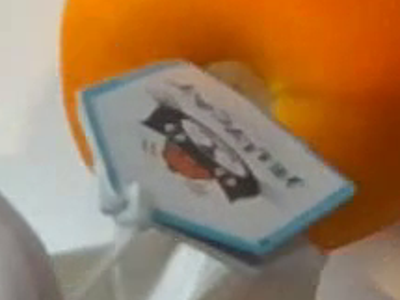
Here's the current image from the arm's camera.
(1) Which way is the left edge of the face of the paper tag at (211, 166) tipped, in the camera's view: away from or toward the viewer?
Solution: toward
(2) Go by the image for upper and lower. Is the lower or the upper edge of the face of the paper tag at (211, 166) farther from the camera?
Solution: upper
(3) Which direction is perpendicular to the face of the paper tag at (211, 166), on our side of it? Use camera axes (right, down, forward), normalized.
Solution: x=0.40, y=-0.79, z=-0.46
